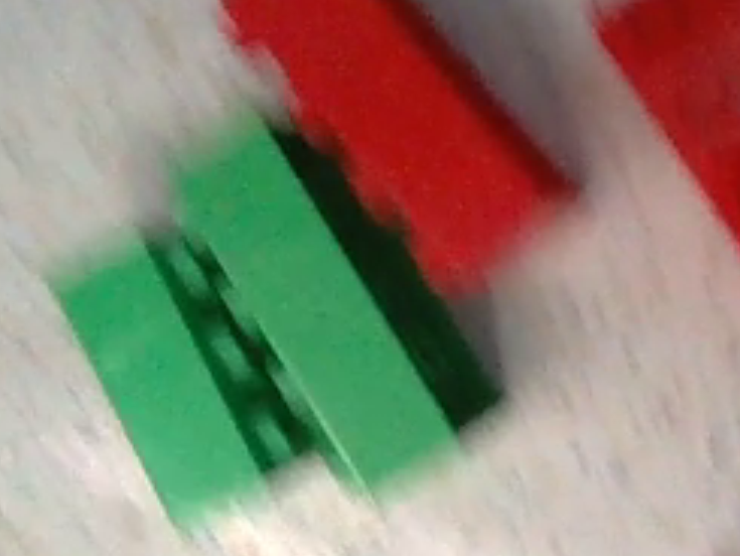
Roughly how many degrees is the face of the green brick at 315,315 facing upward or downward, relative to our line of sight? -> 4 degrees down
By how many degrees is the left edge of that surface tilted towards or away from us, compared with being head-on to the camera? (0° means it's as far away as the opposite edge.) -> 21 degrees away
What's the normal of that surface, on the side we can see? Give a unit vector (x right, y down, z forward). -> [-0.32, 0.04, -0.95]
